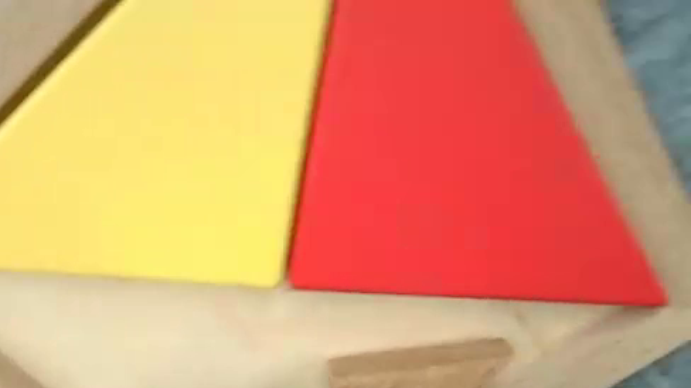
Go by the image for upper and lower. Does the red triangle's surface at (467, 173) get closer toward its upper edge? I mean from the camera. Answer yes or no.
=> Yes.
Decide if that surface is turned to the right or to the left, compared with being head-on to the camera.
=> To the right.
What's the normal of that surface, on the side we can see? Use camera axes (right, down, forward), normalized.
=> [0.18, 0.30, -0.94]
